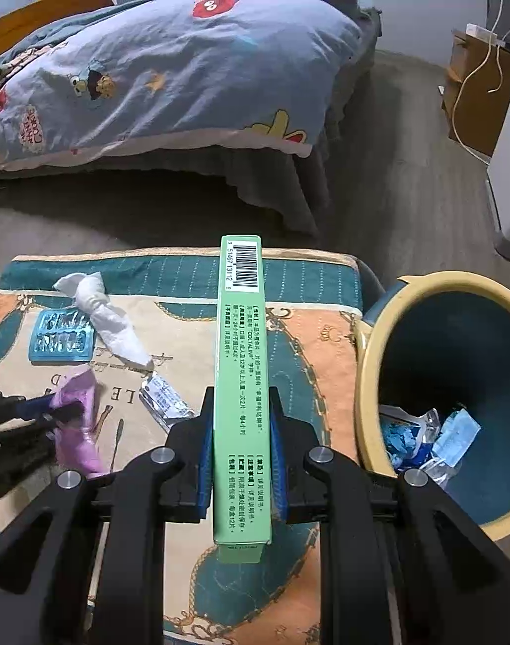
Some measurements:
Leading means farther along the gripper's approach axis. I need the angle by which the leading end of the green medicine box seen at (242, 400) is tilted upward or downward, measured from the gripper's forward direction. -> 45° up.
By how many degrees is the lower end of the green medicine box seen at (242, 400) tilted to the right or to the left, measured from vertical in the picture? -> 0°.
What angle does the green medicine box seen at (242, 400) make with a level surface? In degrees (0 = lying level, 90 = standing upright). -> 2°.
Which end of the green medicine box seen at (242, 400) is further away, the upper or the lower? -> Upper.
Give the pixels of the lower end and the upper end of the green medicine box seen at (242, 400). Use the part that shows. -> (243, 563) and (241, 235)
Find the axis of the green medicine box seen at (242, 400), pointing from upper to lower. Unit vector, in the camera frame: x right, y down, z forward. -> [0.03, 0.86, -0.50]
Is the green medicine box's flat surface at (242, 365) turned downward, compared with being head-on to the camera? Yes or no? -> No.
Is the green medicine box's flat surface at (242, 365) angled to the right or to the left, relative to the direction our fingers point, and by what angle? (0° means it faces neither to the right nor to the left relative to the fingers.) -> 6° right.
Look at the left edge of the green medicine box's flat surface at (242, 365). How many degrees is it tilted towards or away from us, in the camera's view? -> 5° towards.
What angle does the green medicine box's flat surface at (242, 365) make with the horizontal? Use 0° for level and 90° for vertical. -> 11°.
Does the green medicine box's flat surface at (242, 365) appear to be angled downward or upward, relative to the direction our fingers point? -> Up.
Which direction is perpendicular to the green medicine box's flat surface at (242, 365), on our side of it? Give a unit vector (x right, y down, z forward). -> [0.11, -0.51, -0.85]
